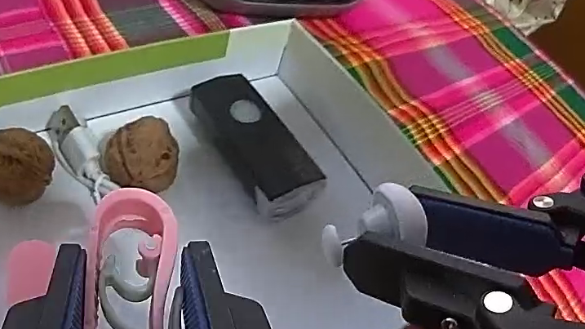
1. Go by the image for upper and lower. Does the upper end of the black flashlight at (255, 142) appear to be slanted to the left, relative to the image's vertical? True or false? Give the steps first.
Ends: upper (206, 76); lower (302, 209)
Result: true
